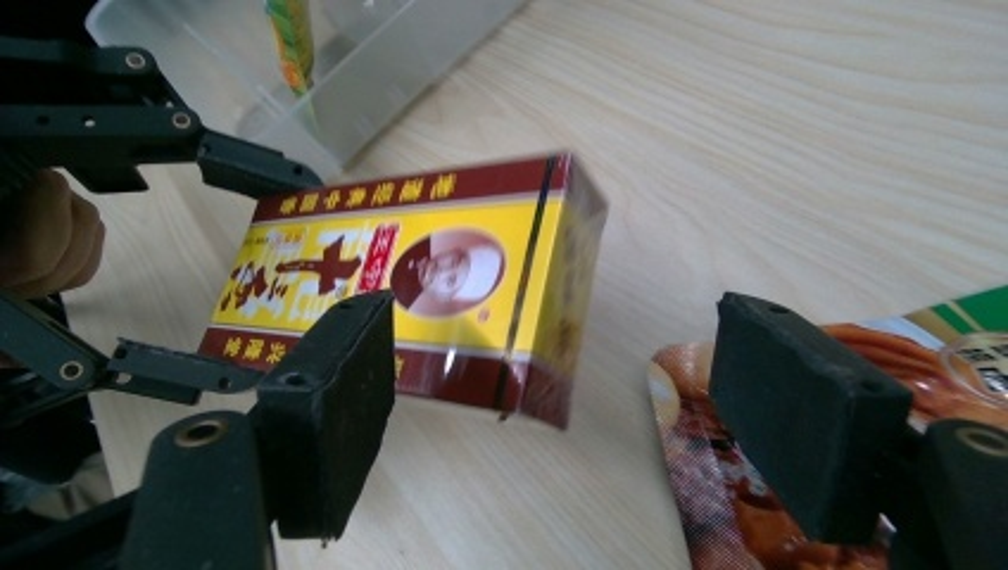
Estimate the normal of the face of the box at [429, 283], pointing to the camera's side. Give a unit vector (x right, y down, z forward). (-0.49, -0.36, -0.79)
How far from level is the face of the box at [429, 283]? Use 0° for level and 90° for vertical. 12°
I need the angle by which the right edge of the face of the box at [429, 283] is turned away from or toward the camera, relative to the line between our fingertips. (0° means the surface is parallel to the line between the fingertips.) 30° toward
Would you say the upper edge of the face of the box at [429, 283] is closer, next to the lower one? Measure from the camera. no
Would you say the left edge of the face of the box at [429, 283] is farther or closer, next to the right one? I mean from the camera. farther
